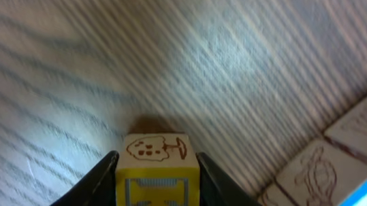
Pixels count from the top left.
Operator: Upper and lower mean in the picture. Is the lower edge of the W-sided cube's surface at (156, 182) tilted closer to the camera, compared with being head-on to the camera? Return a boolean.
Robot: false
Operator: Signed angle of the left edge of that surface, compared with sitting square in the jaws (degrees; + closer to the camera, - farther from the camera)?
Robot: 0
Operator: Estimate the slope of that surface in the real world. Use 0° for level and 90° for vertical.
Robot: 3°
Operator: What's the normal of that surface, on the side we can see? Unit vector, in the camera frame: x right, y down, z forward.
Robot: [0.11, 0.20, -0.97]
